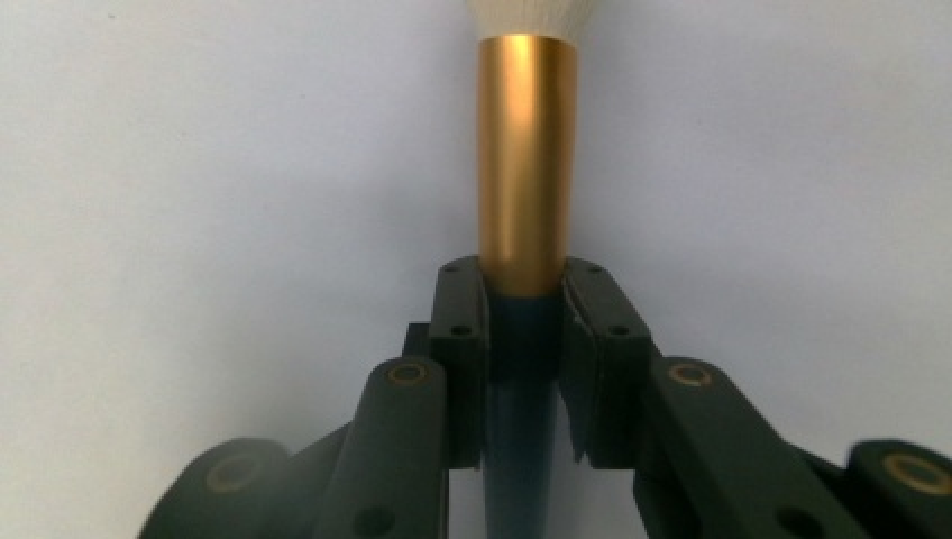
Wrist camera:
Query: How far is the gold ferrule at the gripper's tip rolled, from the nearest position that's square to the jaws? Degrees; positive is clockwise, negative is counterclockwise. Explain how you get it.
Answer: Ends: upper (534, 34); lower (517, 295)
Axis, lower to upper (right, down, forward): (0.04, -0.97, -0.24)
Fingers: (-0.01, -0.31, 0.95)
Result: 2
